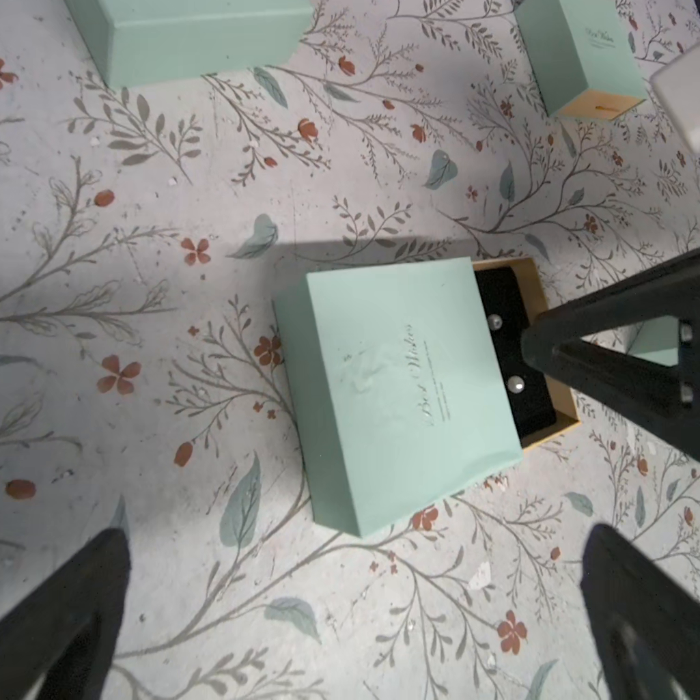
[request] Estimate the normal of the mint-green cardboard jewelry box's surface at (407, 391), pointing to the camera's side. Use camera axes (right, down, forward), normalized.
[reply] [0.50, -0.17, -0.85]
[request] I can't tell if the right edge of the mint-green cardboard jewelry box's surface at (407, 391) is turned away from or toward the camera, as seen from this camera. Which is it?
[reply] Away
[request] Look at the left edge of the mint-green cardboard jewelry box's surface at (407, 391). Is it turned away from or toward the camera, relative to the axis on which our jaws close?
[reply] Toward
